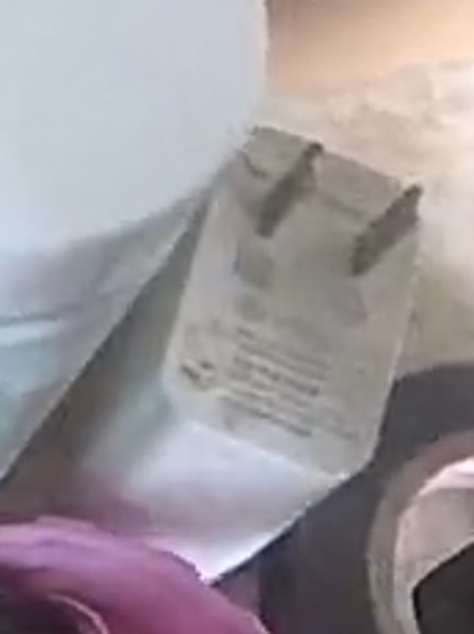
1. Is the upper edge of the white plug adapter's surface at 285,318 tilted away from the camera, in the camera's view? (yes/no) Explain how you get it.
Normal (right, down, forward): [0.35, -0.36, -0.87]
Result: yes
